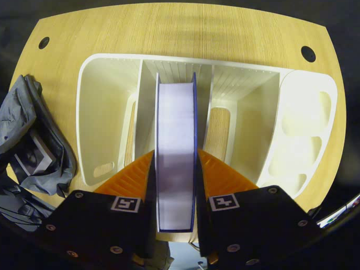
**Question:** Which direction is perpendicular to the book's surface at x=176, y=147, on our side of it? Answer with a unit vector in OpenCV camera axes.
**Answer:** [0.03, -0.06, -1.00]

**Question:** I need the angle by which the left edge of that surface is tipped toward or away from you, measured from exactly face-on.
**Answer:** 1° toward.

